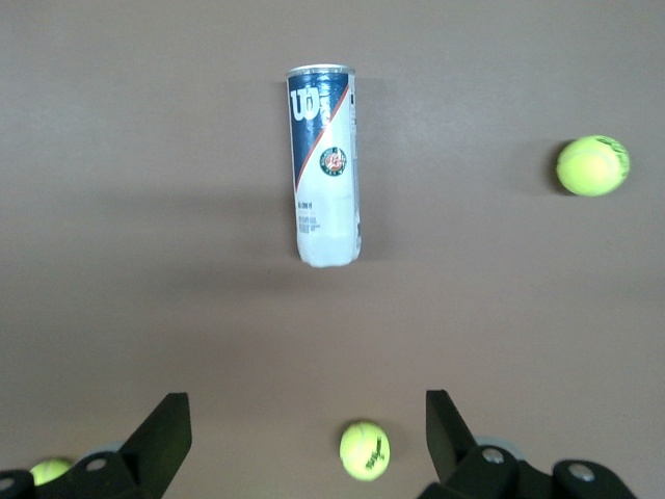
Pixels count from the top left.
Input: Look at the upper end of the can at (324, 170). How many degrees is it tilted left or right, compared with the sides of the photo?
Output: left by 4°
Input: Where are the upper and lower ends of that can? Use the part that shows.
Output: (317, 64) and (330, 266)
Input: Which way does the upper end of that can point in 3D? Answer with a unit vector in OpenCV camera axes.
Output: (-0.06, -0.97, -0.23)
